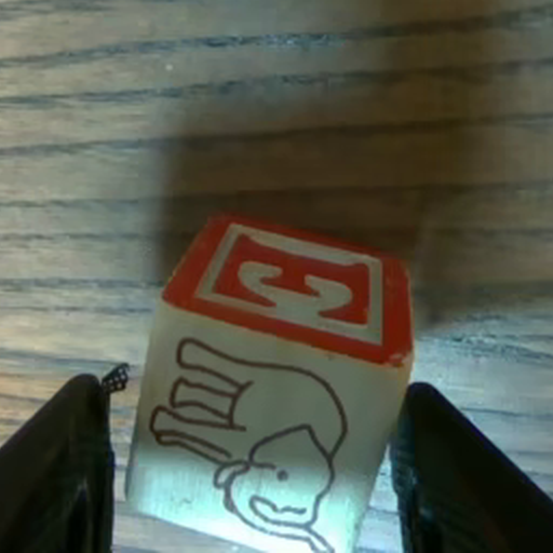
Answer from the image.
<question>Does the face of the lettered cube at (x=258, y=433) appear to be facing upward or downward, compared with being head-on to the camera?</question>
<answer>Down</answer>
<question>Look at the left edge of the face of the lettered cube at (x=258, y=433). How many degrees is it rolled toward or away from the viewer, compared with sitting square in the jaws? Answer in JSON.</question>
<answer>{"direction": "away", "degrees": 8}</answer>
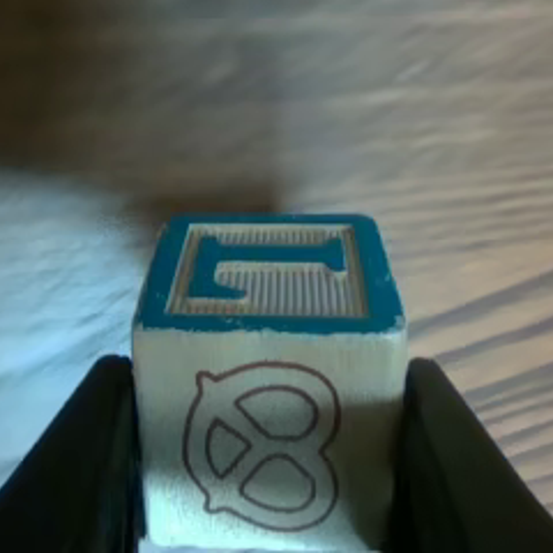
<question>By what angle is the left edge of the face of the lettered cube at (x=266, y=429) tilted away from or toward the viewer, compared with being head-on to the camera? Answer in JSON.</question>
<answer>{"direction": "away", "degrees": 1}</answer>
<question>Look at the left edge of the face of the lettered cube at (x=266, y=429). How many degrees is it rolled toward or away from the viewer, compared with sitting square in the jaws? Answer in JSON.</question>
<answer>{"direction": "away", "degrees": 2}</answer>
